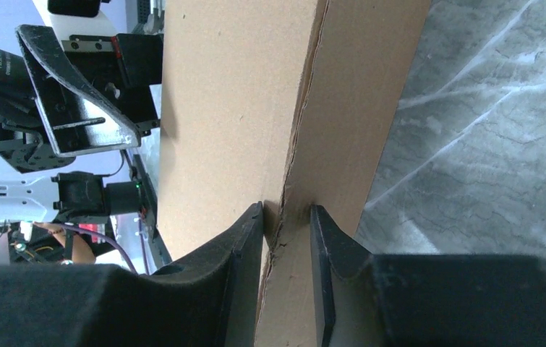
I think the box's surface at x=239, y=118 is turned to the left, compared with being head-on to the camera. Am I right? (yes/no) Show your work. Normal (right, down, forward): [-0.84, 0.07, -0.54]
Result: yes
